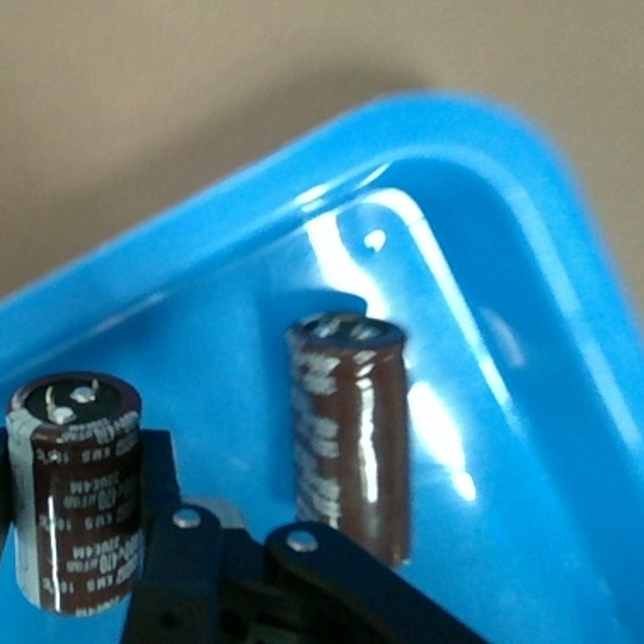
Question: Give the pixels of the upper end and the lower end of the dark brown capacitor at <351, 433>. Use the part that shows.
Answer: <345, 313> and <357, 563>

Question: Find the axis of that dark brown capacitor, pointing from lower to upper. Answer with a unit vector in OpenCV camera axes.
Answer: [-0.04, -0.95, -0.31]

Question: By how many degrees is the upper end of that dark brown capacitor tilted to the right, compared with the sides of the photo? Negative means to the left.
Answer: -3

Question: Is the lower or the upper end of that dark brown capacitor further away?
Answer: The lower end

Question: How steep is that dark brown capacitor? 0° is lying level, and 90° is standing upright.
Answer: 0°

